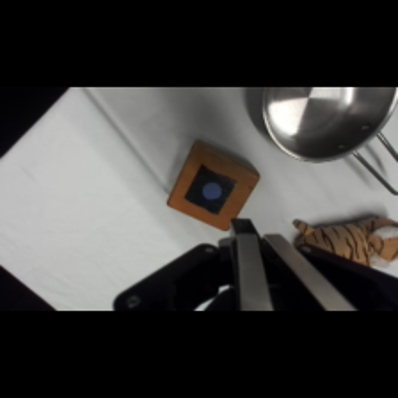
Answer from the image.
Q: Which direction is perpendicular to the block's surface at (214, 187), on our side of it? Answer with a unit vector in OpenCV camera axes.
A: [-0.04, 0.33, -0.94]
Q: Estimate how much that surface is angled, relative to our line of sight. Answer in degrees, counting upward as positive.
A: -16
